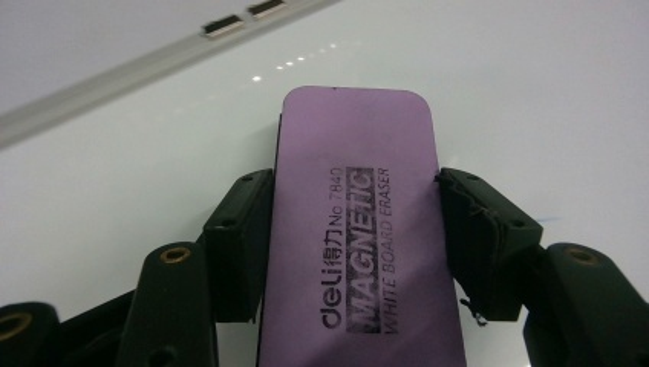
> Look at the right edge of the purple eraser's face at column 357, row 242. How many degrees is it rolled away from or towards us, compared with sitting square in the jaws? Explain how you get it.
Normal (right, down, forward): (0.05, -0.43, -0.90)
Line between the fingertips: (1.00, 0.01, 0.00)
Result: Away by 3 degrees
